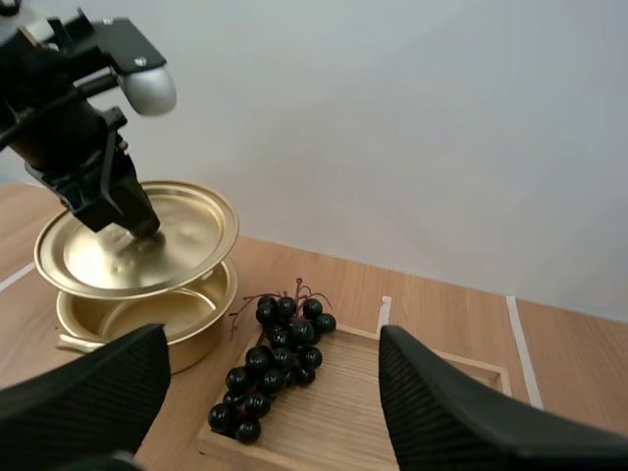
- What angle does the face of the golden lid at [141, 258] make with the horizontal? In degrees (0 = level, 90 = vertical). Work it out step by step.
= Normal (right, down, forward): x=0.11, y=-0.76, z=-0.64
Up: x=0.09, y=-0.82, z=-0.56
Result: 6°
